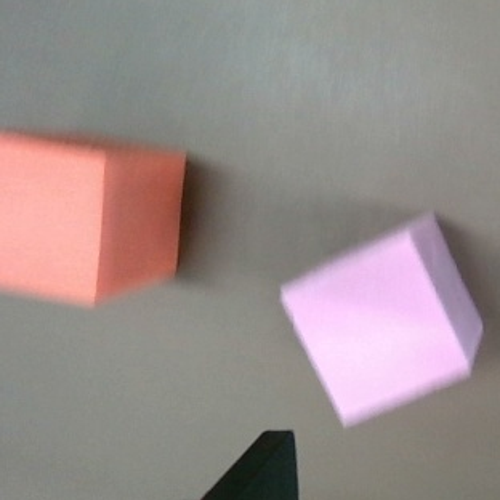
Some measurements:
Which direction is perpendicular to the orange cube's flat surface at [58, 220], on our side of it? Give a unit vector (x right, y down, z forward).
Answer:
[-0.38, 0.19, -0.91]
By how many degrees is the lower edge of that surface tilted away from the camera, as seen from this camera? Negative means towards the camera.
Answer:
11
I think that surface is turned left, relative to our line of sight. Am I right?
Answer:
yes
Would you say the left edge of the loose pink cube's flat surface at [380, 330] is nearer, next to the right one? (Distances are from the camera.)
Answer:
no
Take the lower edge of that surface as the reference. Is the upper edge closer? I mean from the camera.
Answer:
yes
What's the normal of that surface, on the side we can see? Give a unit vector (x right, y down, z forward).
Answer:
[-0.42, 0.18, -0.89]
